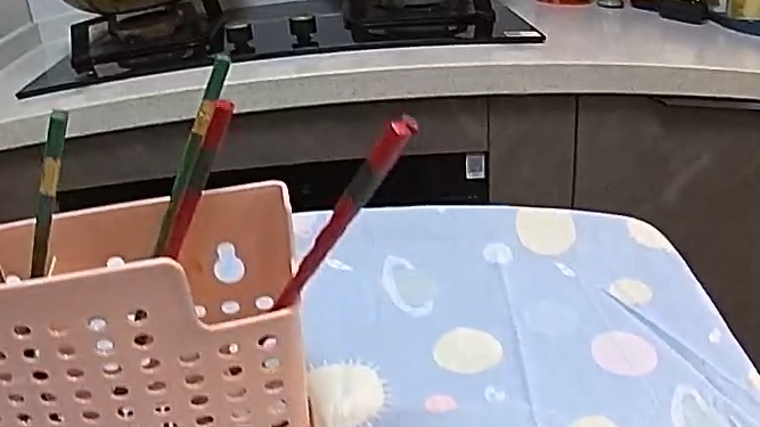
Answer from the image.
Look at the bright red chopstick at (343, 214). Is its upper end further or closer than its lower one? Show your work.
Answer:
Ends: upper (410, 117); lower (276, 312)
Axis, lower to upper (right, down, forward): (0.47, -0.63, -0.62)
Result: closer
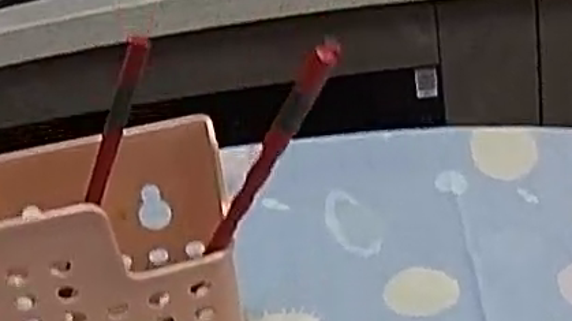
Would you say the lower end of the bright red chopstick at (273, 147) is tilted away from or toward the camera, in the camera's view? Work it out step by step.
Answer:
Ends: lower (210, 256); upper (334, 39)
Axis, upper to lower (right, down, forward): (-0.40, 0.65, 0.65)
Result: away from the camera
